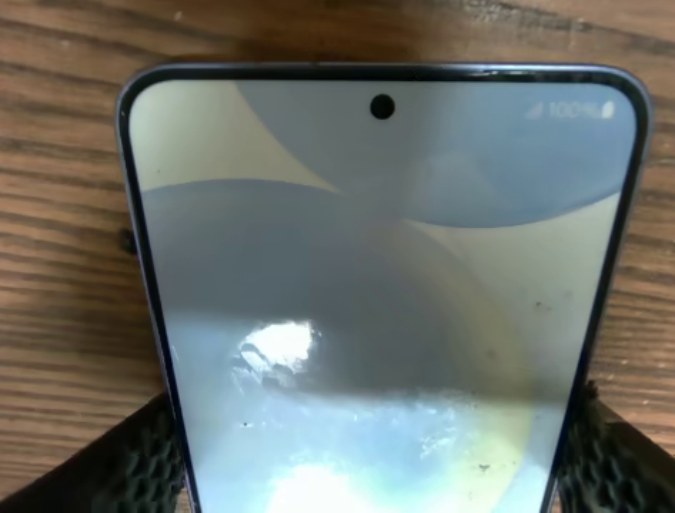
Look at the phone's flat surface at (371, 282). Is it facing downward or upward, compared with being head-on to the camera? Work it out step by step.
Normal (right, down, forward): [-0.05, 0.42, -0.91]
Result: Down.

